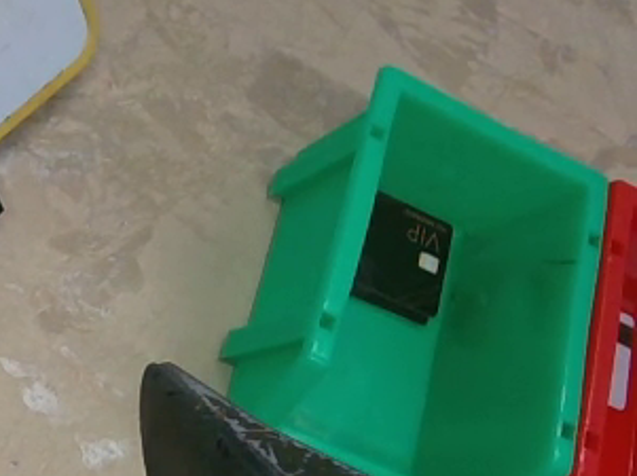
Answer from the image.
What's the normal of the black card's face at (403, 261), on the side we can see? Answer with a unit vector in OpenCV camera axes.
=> x=0.57, y=-0.25, z=-0.78
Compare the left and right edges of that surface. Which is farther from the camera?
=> Right.
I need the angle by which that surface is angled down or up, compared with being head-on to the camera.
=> Up by 17°.
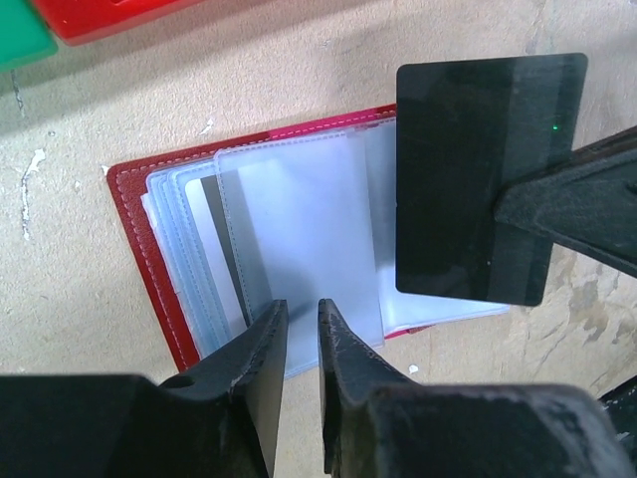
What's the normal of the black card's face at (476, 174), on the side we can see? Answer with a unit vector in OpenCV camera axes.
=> x=-0.32, y=0.39, z=-0.86
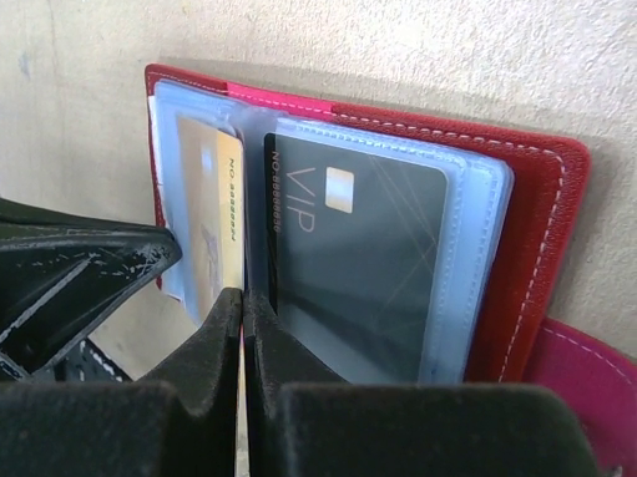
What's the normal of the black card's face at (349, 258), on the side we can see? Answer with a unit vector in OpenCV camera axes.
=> x=-0.63, y=0.32, z=-0.71
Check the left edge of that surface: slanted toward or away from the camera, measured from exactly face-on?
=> Away.
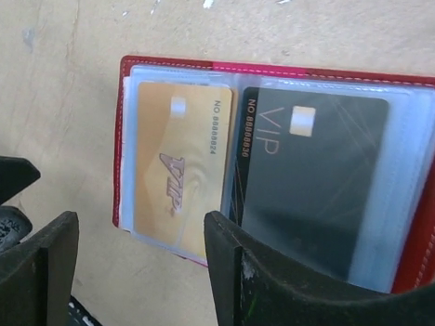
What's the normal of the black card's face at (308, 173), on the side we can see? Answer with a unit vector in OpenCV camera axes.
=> x=-0.53, y=0.17, z=-0.83
